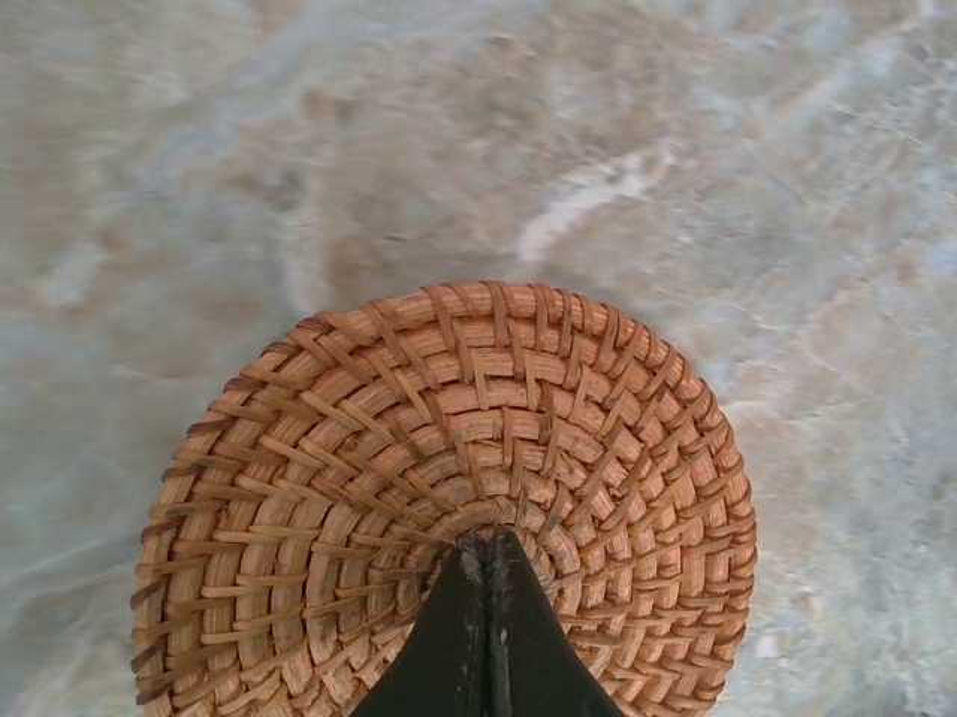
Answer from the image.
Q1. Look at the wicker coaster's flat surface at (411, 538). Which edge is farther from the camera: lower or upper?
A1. lower

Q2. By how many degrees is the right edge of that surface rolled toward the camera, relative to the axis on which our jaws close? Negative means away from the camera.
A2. -13

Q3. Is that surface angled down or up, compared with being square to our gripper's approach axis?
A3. up

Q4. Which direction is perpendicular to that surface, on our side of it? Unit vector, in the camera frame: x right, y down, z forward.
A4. (0.21, 0.14, -0.97)

